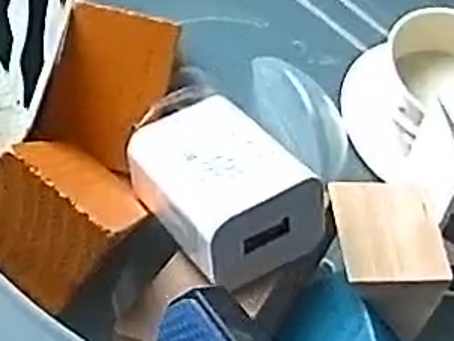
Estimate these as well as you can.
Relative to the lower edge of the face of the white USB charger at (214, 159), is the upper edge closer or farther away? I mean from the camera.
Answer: Farther away
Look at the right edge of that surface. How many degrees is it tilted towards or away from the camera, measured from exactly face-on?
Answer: 6° away
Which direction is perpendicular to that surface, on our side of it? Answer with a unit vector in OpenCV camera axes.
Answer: (0.08, -0.75, -0.66)
